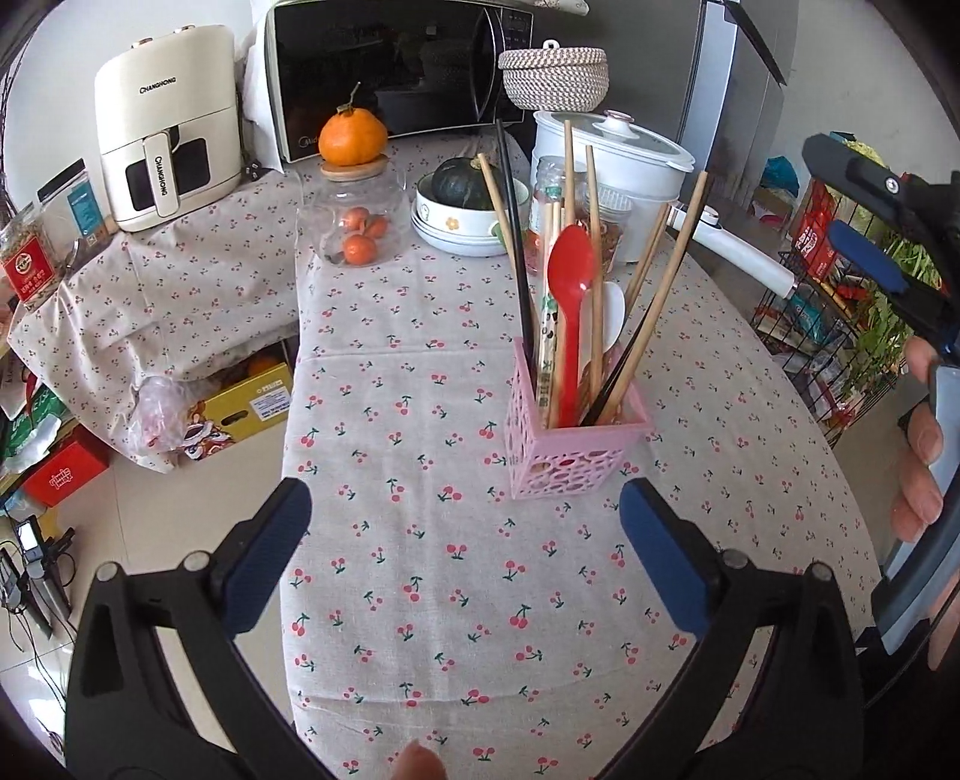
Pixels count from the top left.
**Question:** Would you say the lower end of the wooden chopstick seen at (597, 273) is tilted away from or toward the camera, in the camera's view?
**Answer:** Away

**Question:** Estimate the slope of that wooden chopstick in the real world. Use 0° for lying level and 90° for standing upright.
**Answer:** 64 deg

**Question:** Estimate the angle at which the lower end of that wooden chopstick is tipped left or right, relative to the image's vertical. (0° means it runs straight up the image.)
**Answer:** 1 deg right

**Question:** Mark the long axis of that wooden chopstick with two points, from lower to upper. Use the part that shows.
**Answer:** (594, 402) and (588, 145)

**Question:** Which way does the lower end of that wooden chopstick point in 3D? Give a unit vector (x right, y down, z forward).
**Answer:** [0.09, 0.88, 0.47]

